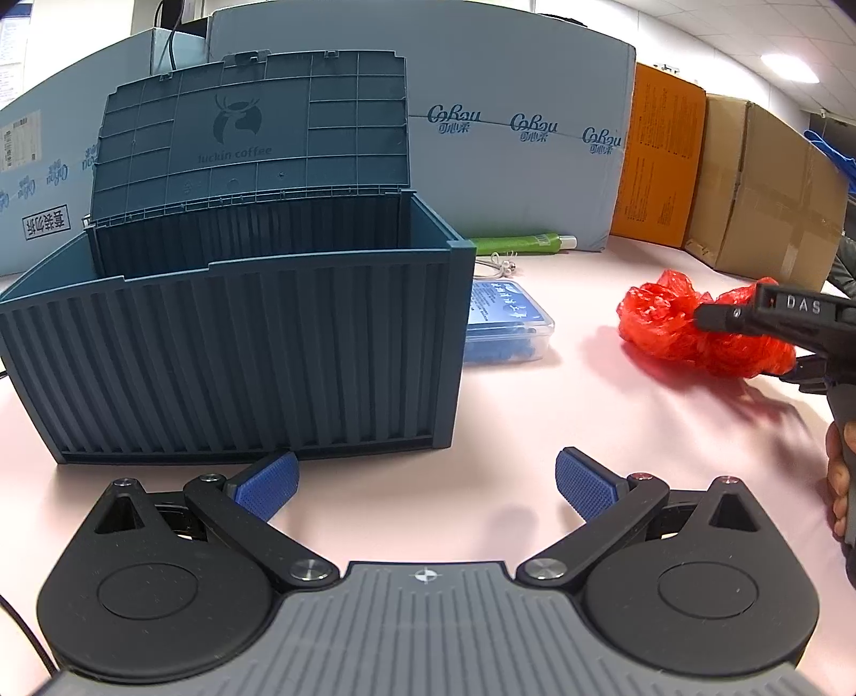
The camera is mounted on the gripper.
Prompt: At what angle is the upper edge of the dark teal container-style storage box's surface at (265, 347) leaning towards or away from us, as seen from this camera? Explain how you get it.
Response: Normal (right, down, forward): x=0.21, y=0.54, z=-0.82
Result: towards us by 33°

